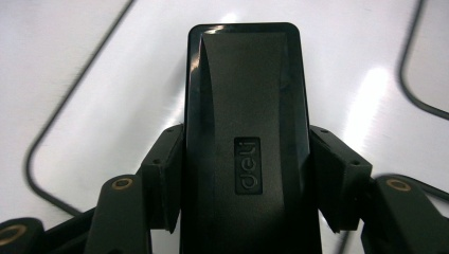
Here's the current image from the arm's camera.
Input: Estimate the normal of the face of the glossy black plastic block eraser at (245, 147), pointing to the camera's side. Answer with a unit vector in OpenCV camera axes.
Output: [0.01, -0.28, -0.96]
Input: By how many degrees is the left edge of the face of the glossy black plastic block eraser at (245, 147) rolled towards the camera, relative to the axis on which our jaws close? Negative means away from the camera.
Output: 1
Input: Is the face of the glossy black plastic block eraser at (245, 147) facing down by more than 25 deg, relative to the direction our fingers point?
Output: No
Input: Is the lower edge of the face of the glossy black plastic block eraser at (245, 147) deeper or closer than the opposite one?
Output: Closer
